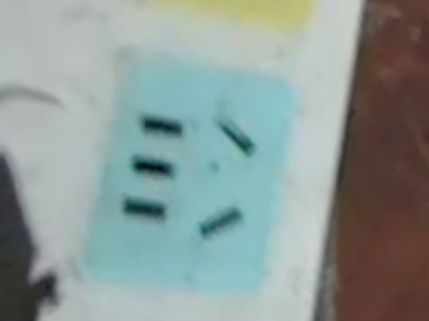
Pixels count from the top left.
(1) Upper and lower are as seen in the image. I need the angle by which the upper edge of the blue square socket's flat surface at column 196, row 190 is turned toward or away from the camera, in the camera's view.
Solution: Away by 1°
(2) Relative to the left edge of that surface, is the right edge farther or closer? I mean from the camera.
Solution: Farther
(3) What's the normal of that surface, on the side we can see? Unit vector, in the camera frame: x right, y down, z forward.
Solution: [0.36, -0.03, -0.93]
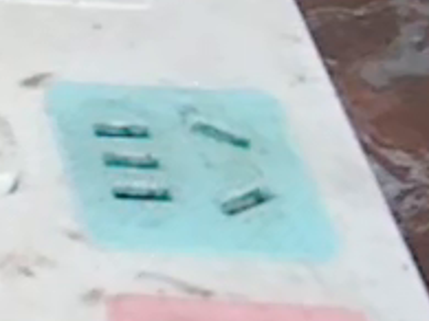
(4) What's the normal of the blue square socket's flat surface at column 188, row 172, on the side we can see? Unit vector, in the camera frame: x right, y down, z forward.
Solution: [0.34, -0.73, -0.59]
